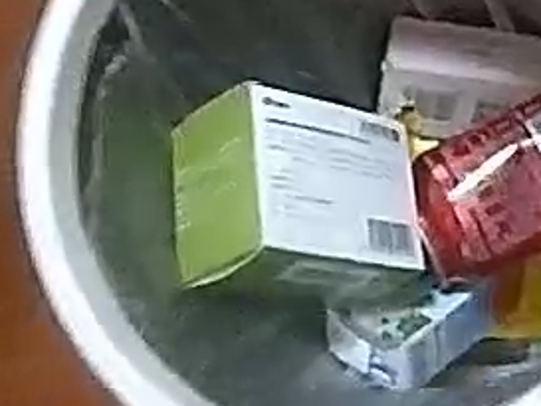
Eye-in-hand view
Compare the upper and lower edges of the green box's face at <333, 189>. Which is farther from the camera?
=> the upper edge
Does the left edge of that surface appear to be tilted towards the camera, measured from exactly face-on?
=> yep
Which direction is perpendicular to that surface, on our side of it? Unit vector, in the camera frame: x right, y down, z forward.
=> x=0.61, y=-0.29, z=-0.74
